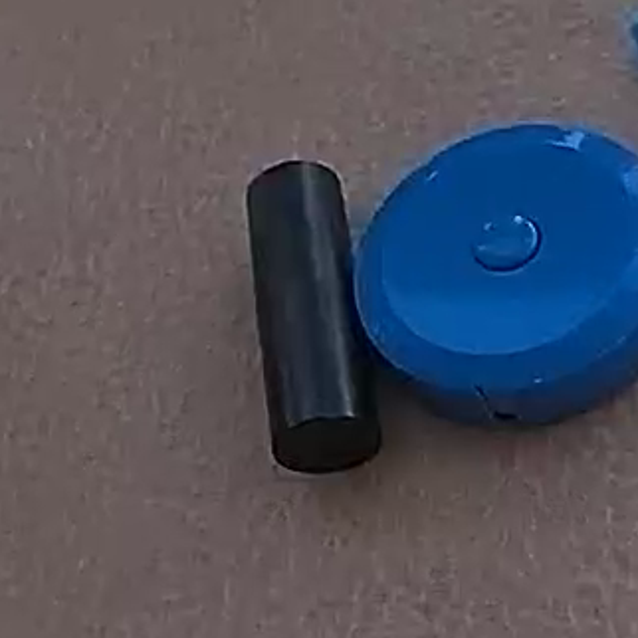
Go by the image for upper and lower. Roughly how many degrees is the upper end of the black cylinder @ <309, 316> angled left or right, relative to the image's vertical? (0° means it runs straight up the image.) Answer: 6° left
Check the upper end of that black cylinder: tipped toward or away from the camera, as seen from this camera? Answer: Away
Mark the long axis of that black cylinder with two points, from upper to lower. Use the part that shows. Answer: <293, 158> and <328, 474>
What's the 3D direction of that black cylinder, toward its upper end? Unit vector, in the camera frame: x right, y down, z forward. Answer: x=-0.10, y=-0.82, z=0.57
